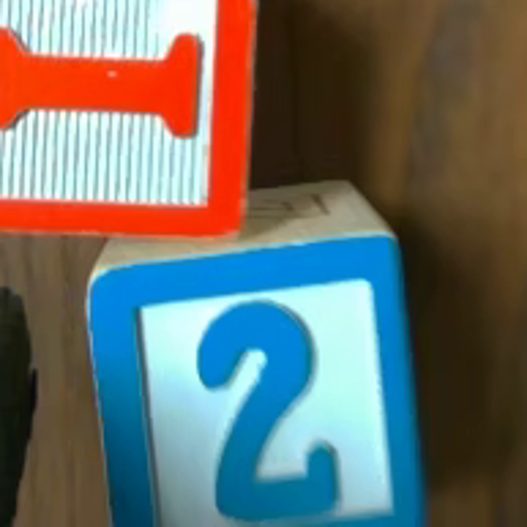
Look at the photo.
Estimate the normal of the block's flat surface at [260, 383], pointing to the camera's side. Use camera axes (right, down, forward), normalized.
x=0.03, y=0.25, z=-0.97
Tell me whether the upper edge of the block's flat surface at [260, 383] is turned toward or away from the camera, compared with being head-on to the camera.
Toward the camera.
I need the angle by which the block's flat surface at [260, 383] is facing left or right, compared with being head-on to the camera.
Right by 2°.
